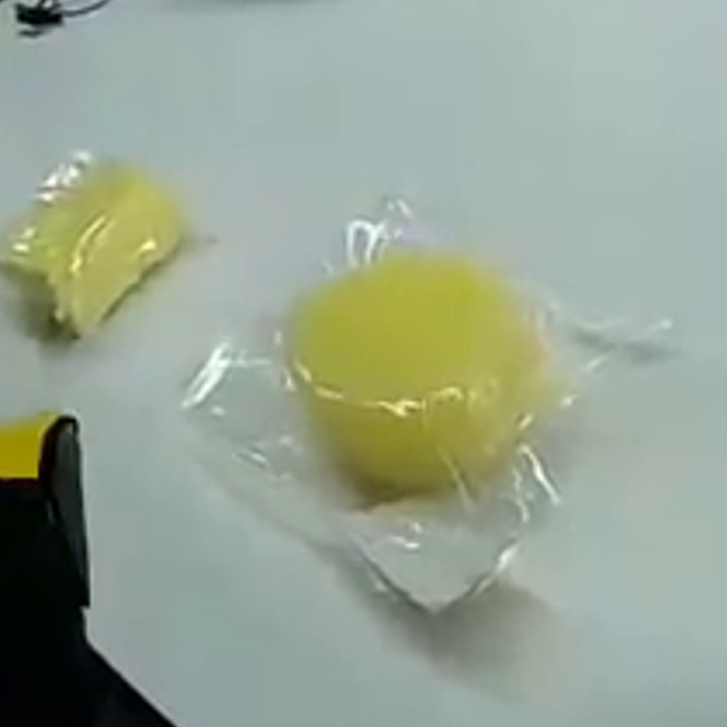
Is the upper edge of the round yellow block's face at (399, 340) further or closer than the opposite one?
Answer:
Further.
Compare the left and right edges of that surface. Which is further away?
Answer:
Left.
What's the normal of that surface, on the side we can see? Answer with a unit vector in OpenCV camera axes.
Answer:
[-0.38, -0.60, -0.70]
